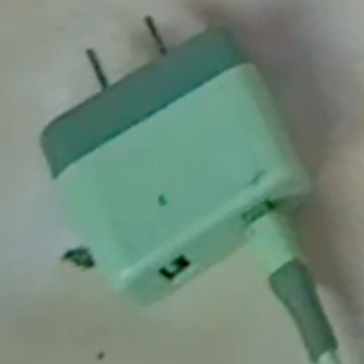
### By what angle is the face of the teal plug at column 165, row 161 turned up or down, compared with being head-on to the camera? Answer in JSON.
{"direction": "up", "degrees": 15}

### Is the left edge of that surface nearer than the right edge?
no

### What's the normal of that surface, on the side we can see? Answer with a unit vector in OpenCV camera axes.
[-0.27, -0.24, -0.93]

